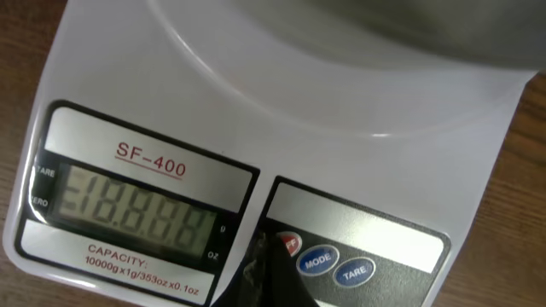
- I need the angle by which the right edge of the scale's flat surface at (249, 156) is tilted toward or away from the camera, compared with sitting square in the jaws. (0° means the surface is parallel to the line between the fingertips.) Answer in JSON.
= {"direction": "away", "degrees": 3}
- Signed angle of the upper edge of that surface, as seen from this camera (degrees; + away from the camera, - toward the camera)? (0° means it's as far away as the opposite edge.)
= -8
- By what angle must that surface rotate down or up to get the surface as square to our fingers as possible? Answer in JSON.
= {"turn": "down", "degrees": 19}
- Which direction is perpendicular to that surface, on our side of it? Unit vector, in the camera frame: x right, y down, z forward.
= (0.06, 0.13, -0.99)
